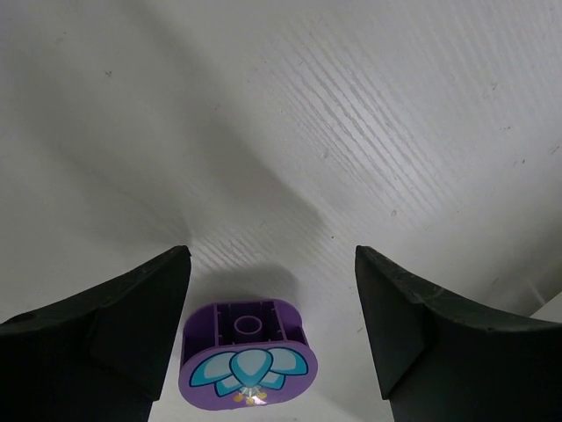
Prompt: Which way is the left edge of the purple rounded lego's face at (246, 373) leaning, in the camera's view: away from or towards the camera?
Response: towards the camera

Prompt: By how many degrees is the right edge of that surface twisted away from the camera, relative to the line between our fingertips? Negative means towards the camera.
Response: 11

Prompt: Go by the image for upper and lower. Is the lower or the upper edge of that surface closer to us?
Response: the upper edge

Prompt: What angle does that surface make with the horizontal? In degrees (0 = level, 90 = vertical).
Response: 0 degrees

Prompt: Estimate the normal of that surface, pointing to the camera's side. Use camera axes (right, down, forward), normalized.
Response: x=0.19, y=0.37, z=-0.91

